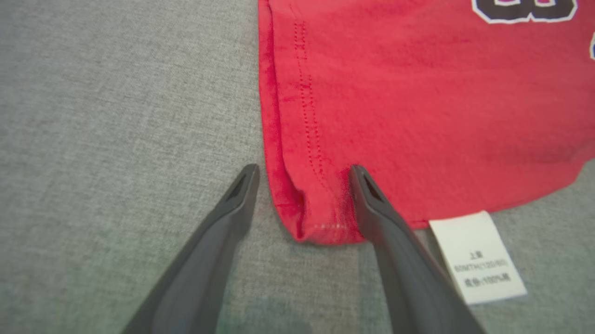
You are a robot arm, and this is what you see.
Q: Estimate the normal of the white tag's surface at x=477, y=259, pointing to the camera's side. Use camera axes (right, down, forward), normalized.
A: [-0.05, -0.58, -0.81]
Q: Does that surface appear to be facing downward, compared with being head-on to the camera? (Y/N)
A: N
